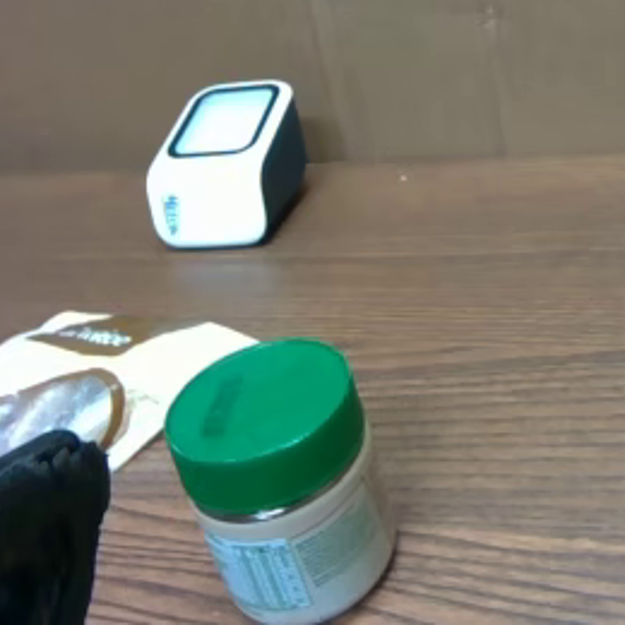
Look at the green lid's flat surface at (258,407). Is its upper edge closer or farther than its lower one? farther
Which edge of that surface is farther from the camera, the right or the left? left
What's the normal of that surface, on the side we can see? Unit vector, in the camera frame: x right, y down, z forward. x=-0.24, y=-0.82, z=-0.52
